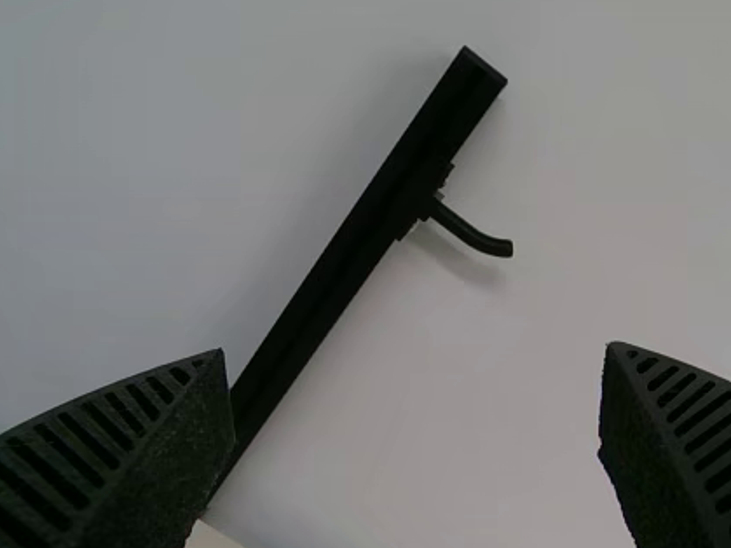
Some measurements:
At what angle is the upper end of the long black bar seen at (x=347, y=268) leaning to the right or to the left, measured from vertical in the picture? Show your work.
Ends: upper (x=493, y=68); lower (x=203, y=470)
Result: To the right by 36°.
